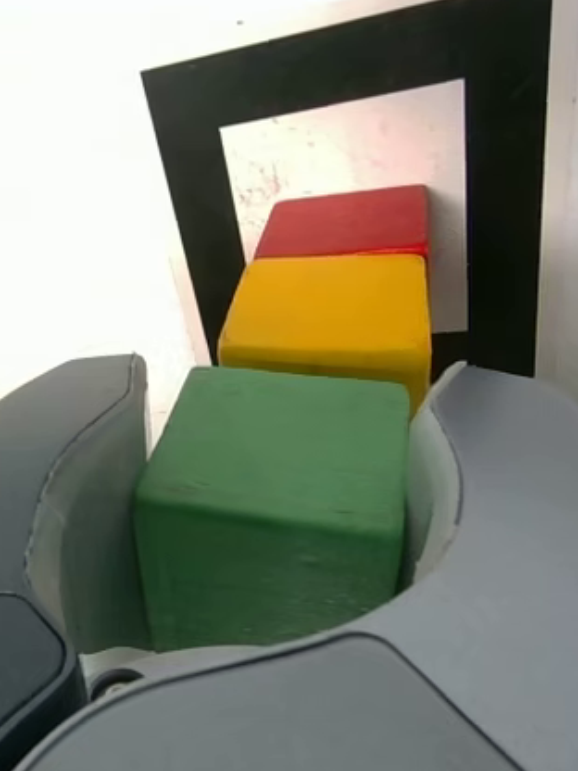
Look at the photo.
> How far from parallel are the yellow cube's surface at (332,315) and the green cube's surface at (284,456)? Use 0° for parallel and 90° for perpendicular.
5 degrees.
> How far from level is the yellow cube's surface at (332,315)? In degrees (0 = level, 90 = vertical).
88 degrees.
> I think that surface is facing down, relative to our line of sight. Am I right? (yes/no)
No.
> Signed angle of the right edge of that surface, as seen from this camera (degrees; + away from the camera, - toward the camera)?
-5
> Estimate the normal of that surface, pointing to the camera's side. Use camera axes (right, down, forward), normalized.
(-0.07, -0.80, -0.59)
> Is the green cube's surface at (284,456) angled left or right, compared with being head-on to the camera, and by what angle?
1 degree right.
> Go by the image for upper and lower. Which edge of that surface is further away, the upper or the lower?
The upper edge.
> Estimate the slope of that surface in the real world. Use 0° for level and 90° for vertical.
86 degrees.
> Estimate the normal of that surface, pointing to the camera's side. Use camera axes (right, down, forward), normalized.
(0.01, -0.79, -0.62)
